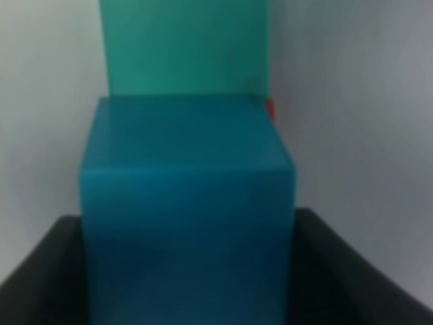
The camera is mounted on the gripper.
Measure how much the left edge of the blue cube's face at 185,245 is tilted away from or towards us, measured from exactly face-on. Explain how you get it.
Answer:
Normal (right, down, forward): x=0.11, y=0.40, z=-0.91
Result: 4 deg towards us
